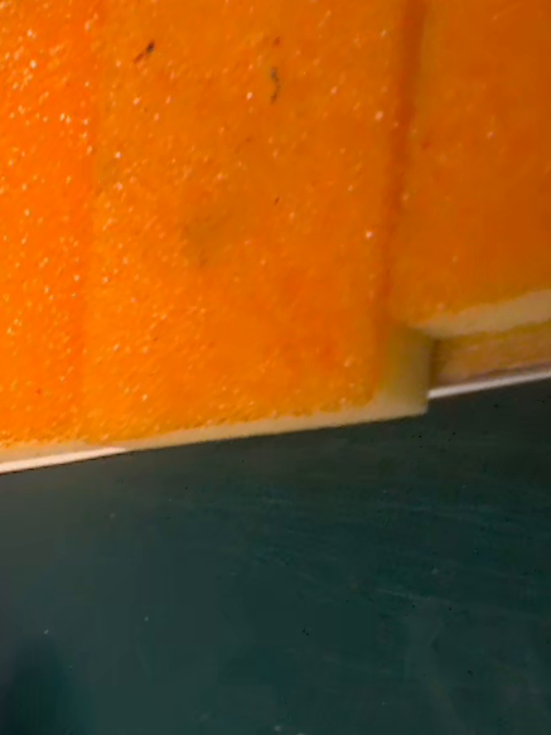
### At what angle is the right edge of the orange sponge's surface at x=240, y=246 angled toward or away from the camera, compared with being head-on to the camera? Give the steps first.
Normal (right, down, forward): (-0.53, -0.15, -0.83)
Result: Toward the camera by 36 degrees

